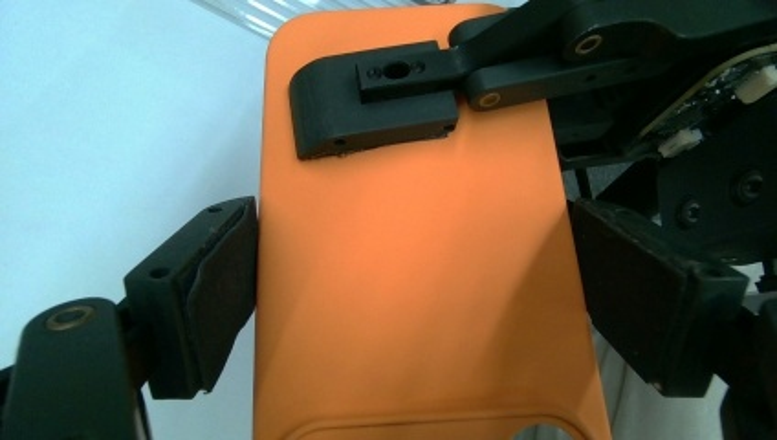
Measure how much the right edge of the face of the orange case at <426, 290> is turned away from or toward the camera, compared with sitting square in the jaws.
0 degrees
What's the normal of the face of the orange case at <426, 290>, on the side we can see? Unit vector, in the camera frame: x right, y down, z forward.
x=0.01, y=-0.23, z=-0.97
